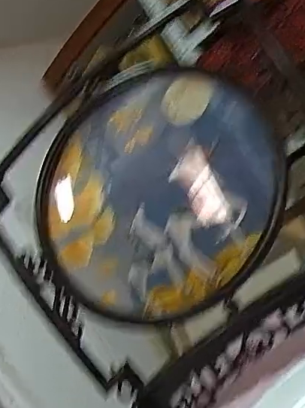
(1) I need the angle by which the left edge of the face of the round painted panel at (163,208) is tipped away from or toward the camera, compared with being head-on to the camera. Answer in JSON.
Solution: {"direction": "away", "degrees": 15}
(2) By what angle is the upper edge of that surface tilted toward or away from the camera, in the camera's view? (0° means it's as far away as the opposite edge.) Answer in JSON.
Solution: {"direction": "none", "degrees": 0}
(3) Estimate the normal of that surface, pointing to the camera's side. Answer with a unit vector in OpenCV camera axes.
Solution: [-0.29, 0.00, -0.96]
